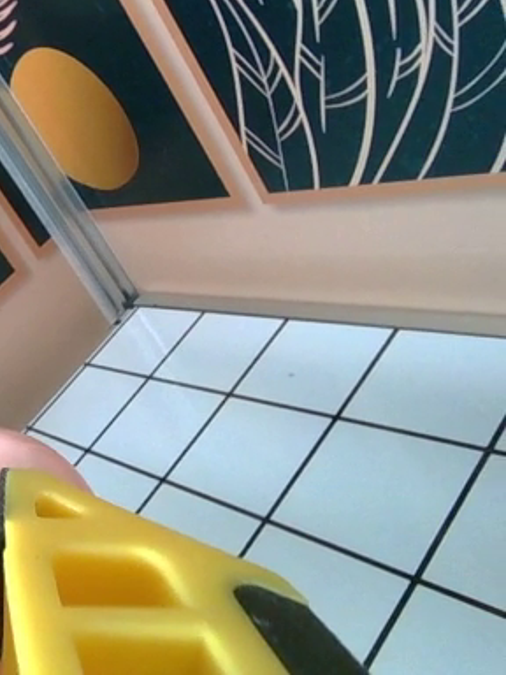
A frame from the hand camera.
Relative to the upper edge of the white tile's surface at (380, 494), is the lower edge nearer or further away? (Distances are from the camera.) nearer
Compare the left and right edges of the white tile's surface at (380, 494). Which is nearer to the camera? the right edge
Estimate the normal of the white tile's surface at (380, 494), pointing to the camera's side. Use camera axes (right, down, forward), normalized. (-0.39, -0.72, -0.57)
